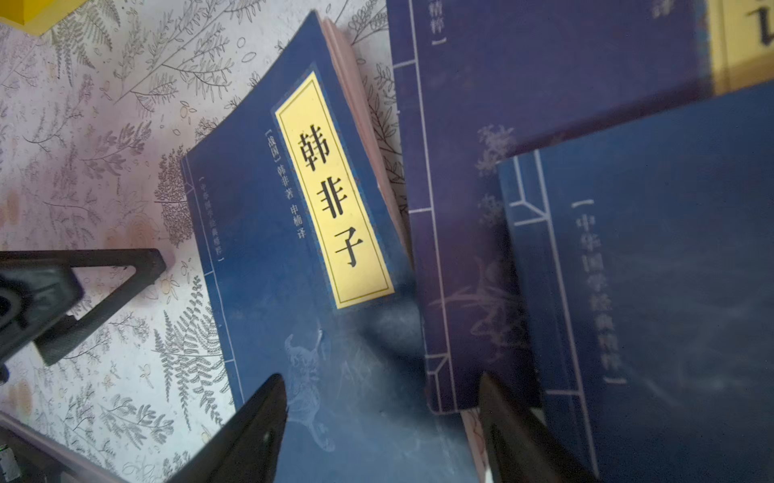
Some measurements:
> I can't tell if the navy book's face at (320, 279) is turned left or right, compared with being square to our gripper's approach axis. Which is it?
Left.
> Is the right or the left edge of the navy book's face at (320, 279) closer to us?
Right.
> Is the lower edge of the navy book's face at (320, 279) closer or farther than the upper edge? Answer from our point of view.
Farther.
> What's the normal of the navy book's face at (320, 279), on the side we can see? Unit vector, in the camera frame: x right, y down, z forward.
(-0.42, 0.08, -0.90)
